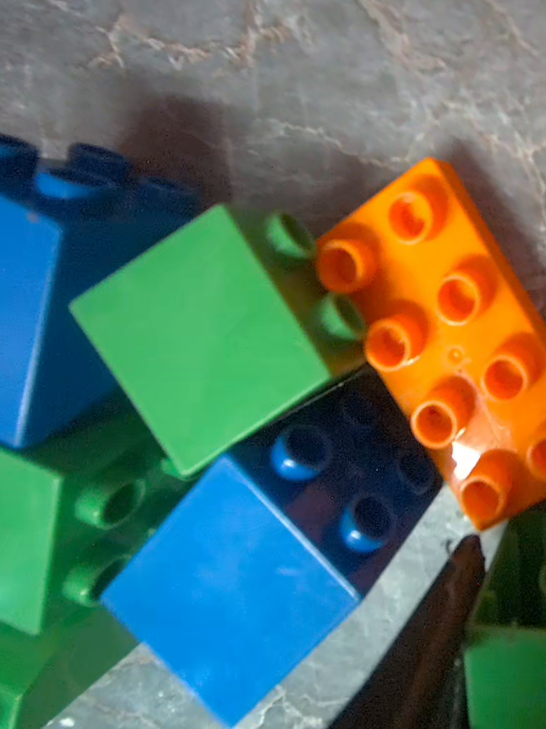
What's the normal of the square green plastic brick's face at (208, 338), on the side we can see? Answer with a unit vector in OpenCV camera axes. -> (-0.49, 0.16, -0.86)
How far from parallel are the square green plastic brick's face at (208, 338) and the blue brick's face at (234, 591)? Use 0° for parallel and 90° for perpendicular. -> 11°
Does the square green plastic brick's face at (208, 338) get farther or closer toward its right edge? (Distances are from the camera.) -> closer
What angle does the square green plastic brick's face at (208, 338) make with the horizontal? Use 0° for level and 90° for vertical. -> 11°
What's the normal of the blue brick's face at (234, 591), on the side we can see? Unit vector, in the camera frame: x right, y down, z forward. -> (-0.62, 0.25, -0.75)
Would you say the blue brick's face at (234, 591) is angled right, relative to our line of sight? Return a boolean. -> false
